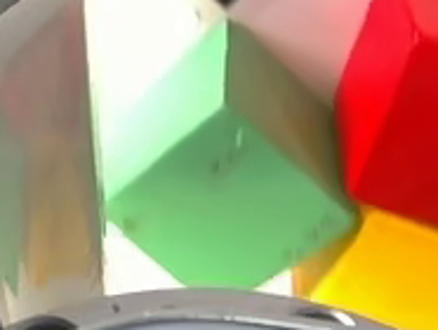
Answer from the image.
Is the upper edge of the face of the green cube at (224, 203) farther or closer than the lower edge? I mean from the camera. closer
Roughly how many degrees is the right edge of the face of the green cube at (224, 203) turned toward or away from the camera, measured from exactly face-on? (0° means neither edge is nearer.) toward by 2 deg
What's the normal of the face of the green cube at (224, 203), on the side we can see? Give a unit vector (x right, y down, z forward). (-0.03, 0.58, -0.81)
